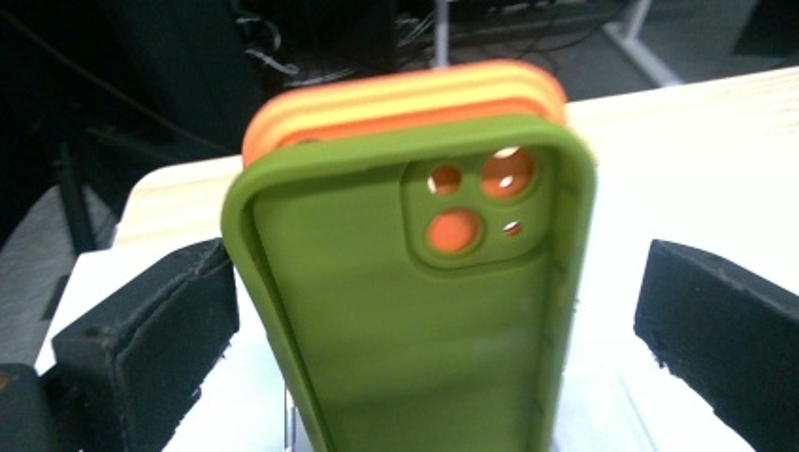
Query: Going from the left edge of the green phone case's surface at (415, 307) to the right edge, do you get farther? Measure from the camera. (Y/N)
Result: Y
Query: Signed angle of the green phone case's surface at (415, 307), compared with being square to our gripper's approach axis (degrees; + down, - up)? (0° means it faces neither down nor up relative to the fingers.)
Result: 13
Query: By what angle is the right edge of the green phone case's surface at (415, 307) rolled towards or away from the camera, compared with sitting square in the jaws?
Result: away from the camera by 7°
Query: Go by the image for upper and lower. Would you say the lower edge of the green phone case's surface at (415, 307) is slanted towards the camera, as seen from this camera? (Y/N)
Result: N
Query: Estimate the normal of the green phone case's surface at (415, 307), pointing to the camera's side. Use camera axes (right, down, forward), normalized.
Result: [0.13, 0.50, -0.86]
